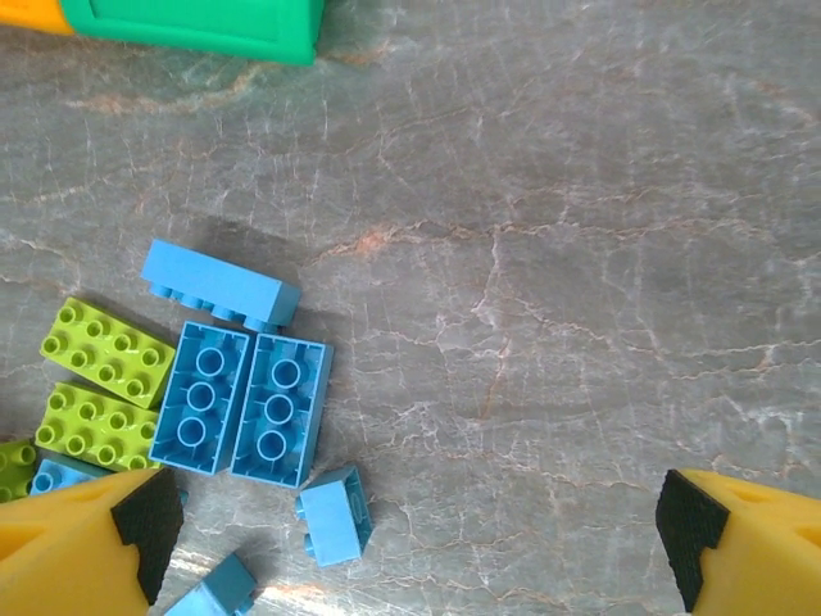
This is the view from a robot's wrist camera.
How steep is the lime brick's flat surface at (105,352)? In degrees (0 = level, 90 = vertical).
1 degree.

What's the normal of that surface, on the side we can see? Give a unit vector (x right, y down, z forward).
(-0.06, -0.11, -0.99)

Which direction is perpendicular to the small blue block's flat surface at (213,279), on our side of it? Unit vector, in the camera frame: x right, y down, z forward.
(-0.05, -0.11, -0.99)

